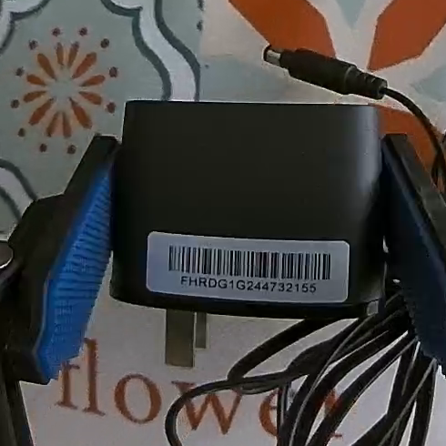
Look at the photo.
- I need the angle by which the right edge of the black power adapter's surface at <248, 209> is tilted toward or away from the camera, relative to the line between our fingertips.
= toward the camera by 5 degrees
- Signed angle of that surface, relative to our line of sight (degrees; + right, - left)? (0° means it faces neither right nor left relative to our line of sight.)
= -4
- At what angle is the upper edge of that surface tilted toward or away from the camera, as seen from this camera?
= toward the camera by 1 degree
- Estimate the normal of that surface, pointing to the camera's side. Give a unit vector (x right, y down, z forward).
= (-0.12, 0.03, -0.99)
